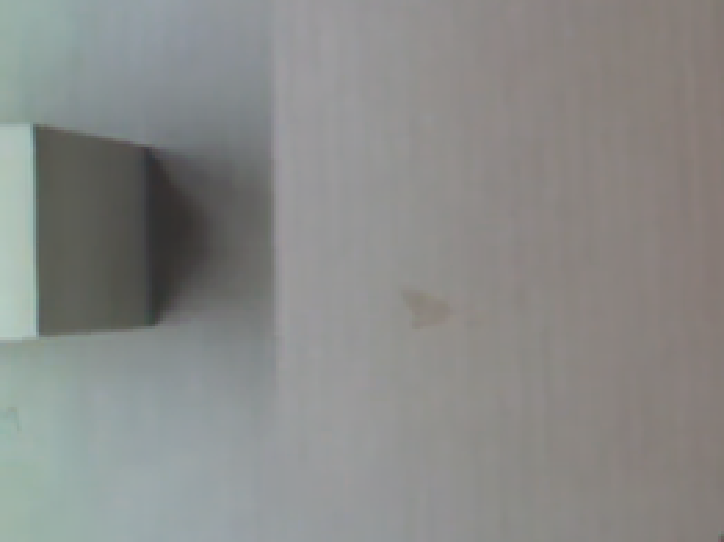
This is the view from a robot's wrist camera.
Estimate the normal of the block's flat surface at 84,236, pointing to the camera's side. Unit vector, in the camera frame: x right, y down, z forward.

(0.94, -0.05, -0.34)

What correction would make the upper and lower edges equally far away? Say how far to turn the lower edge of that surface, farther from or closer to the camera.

turn it farther from the camera by 6°

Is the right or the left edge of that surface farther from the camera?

right

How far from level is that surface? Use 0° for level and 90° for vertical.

90°

